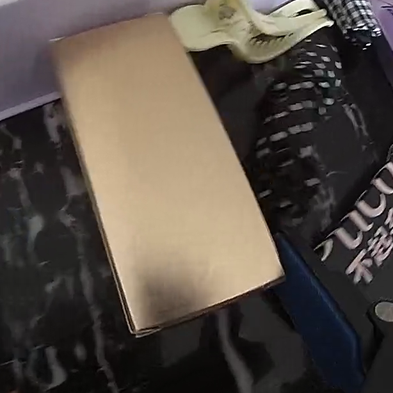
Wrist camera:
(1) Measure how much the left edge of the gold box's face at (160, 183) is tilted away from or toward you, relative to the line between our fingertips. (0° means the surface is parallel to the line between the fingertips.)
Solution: away from me by 5 degrees
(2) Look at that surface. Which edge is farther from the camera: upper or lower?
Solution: the upper edge
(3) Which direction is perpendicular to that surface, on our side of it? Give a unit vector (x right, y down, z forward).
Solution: x=0.14, y=-0.32, z=-0.94
